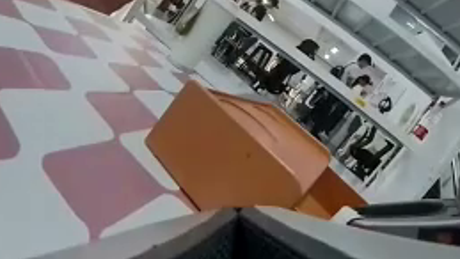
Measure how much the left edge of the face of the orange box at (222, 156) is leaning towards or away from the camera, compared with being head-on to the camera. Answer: 27° away.
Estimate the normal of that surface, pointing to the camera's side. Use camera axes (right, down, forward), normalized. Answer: (-0.42, -0.01, -0.91)
